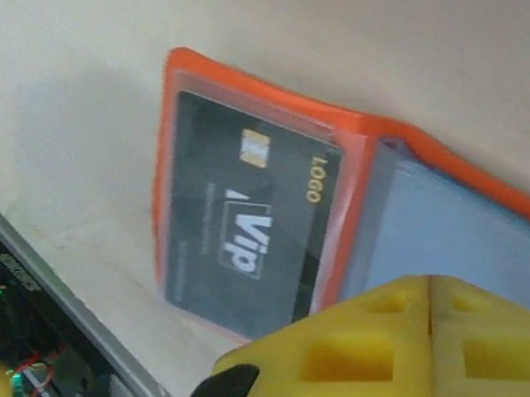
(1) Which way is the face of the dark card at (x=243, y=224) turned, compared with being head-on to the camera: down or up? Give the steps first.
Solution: Normal (right, down, forward): x=-0.53, y=0.42, z=-0.73
Result: Down
